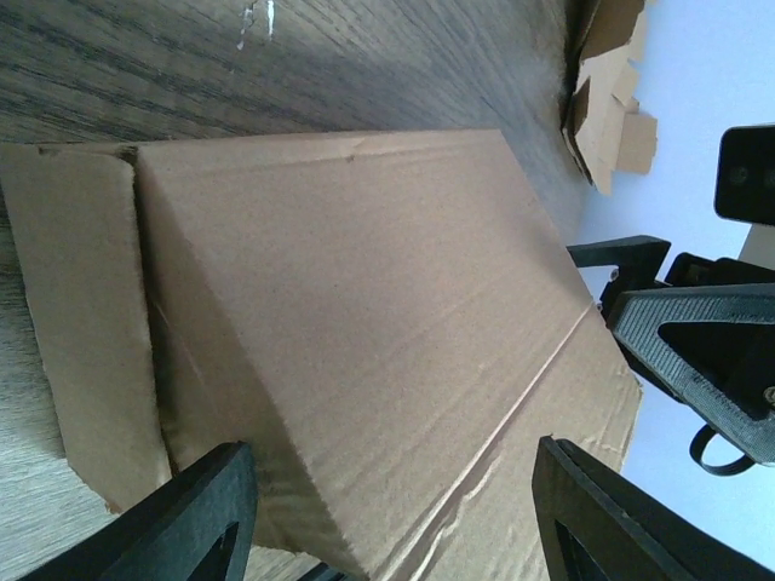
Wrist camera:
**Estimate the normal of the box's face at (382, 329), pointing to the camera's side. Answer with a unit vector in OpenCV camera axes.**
[0.67, -0.38, -0.63]

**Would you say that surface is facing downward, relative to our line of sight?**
no

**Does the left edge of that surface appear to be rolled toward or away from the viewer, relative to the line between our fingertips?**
toward the viewer

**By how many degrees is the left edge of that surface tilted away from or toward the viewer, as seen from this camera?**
45 degrees toward the viewer

